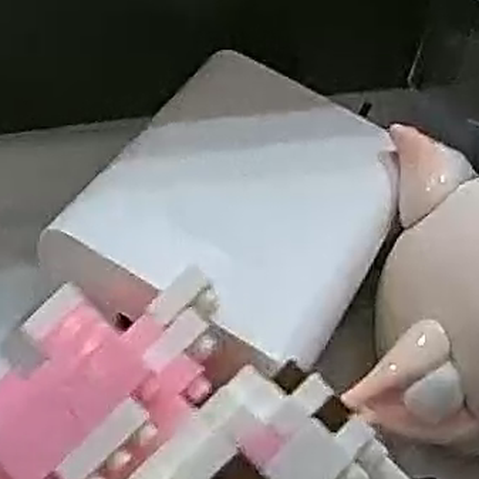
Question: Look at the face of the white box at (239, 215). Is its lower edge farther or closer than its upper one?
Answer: closer

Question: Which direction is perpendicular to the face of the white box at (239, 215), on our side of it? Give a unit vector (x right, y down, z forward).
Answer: [0.22, -0.61, -0.76]

